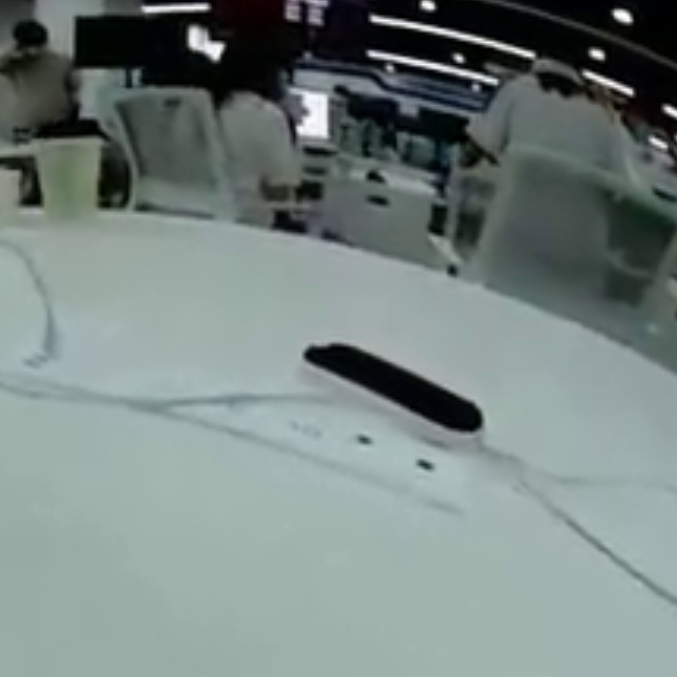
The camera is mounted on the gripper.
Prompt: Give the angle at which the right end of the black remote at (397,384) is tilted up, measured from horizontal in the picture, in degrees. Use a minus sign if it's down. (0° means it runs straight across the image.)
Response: -26

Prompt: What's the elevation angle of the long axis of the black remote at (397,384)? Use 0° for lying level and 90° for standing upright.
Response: 1 degree.

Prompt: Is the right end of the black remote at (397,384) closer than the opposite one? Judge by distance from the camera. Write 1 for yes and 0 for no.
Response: 1

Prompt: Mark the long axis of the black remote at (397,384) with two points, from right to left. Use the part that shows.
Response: (482,428) and (309,345)

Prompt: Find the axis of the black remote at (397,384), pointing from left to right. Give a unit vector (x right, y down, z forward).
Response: [0.81, 0.32, -0.49]

